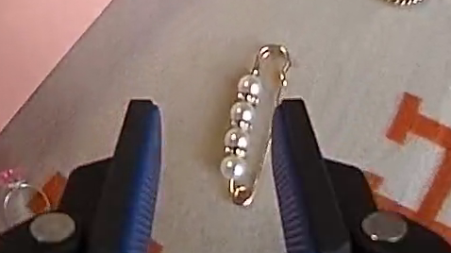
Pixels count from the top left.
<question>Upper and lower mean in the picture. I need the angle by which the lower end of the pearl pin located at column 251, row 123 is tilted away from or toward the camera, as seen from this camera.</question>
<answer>20° toward</answer>
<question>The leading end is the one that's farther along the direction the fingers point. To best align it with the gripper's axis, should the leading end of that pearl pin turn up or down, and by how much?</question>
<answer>turn it 40° down</answer>
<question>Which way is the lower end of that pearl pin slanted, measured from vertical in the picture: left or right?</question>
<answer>left</answer>
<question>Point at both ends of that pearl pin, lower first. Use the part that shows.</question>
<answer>column 230, row 203 and column 271, row 42</answer>
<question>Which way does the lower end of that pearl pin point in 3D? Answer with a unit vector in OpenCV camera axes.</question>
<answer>[-0.25, 0.91, -0.32]</answer>
